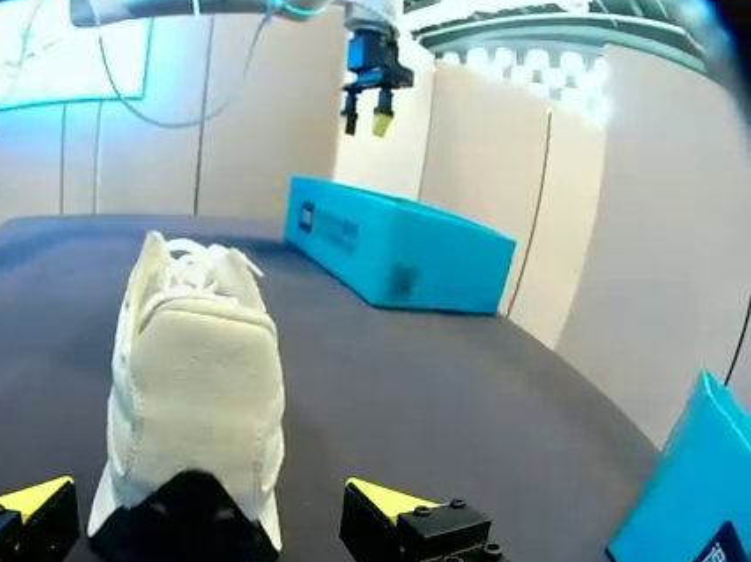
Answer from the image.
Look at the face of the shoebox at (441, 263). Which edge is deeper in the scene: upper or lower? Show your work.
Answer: Normal (right, down, forward): [0.54, 0.35, -0.76]
Result: The lower edge
